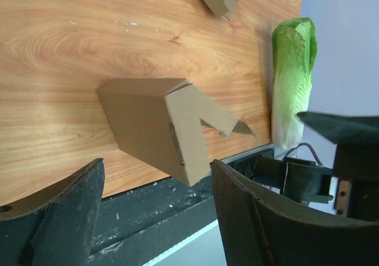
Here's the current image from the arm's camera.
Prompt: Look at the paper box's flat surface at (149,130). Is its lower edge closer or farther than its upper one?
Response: Farther

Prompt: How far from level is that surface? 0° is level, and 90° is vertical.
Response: 82°

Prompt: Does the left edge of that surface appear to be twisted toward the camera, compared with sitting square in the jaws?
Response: No

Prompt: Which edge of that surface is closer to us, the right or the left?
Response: The right edge

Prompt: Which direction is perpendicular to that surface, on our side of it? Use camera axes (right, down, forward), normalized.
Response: x=-0.70, y=0.45, z=-0.55

